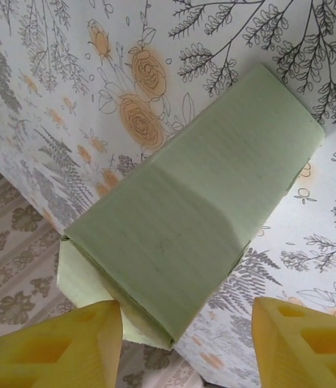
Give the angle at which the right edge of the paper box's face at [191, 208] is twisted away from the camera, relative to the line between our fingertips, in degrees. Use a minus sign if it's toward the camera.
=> 20
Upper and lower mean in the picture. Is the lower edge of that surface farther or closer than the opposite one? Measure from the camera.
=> Closer.
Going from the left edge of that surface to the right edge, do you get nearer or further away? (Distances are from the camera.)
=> Further away.
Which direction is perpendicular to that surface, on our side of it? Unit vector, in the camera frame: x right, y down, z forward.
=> [0.29, -0.31, -0.90]
